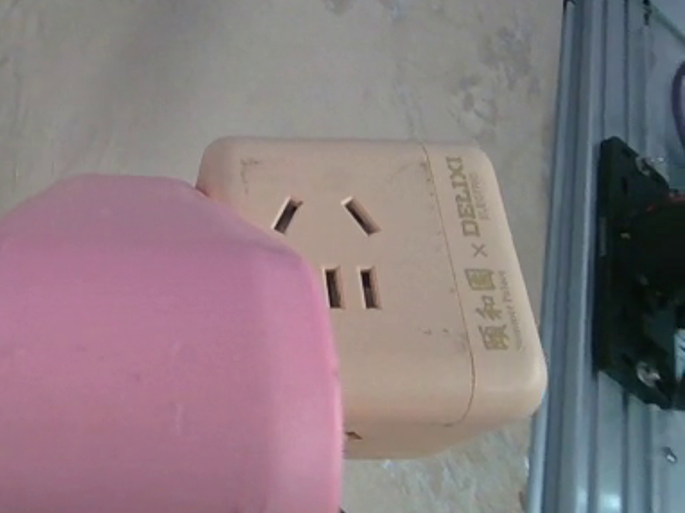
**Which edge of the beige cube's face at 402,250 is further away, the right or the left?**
the right edge

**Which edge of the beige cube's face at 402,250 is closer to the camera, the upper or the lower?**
the lower edge

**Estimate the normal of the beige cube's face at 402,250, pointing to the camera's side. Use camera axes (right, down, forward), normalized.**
(0.31, -0.43, -0.85)

